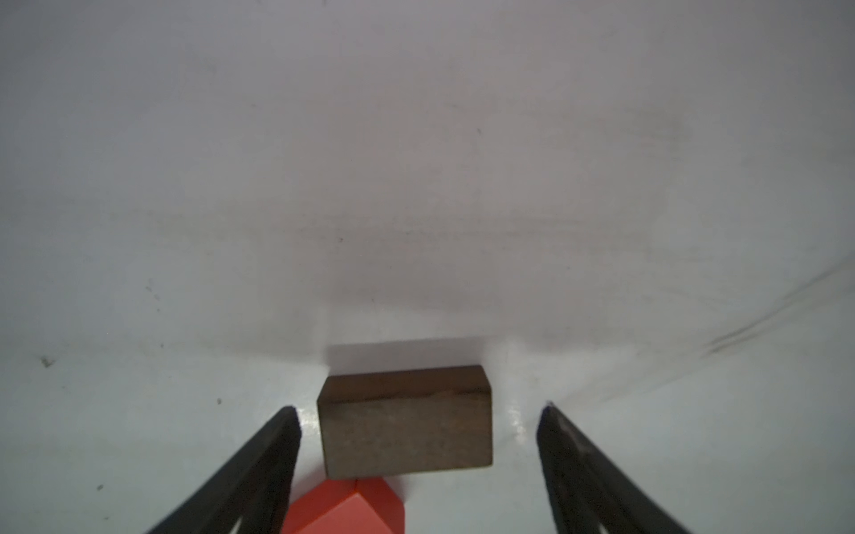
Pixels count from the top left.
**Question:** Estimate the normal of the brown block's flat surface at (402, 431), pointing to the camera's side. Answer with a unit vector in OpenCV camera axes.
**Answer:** x=0.05, y=0.23, z=-0.97

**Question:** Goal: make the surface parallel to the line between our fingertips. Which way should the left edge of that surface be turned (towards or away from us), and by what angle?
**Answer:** 0 degrees.

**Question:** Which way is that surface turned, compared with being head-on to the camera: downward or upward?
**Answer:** Down.

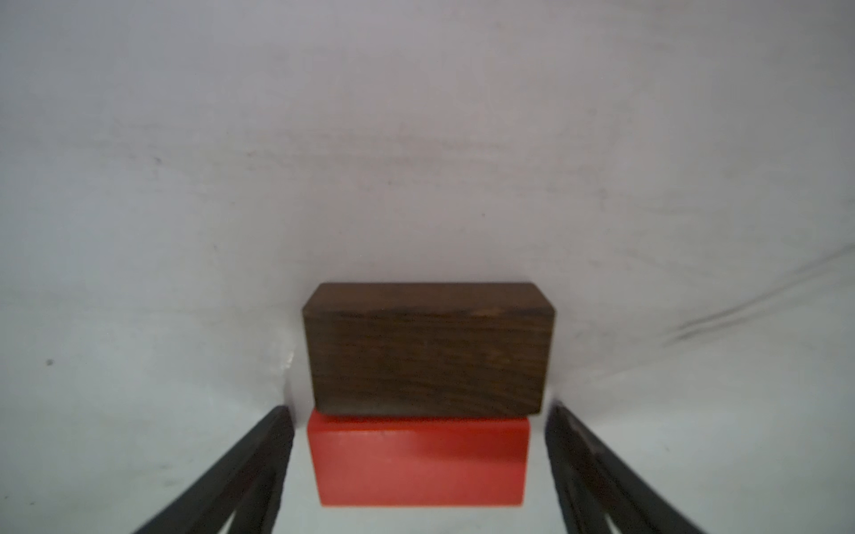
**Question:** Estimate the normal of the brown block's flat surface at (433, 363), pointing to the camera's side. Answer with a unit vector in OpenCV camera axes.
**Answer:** x=0.01, y=0.35, z=-0.94

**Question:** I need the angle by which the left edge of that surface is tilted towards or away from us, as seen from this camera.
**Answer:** Towards by 2 degrees.

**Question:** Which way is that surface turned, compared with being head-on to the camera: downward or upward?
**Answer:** Down.

